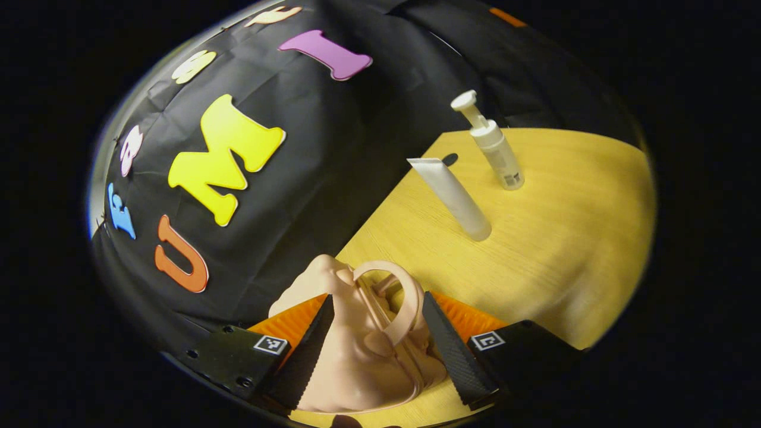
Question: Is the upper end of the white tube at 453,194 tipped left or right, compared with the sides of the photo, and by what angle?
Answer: Left by 38°

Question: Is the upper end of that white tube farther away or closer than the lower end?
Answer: Closer

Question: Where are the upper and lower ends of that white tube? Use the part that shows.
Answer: 417,152 and 484,238

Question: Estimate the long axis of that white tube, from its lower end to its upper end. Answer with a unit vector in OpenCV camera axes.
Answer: x=-0.67, y=-0.60, z=-0.43

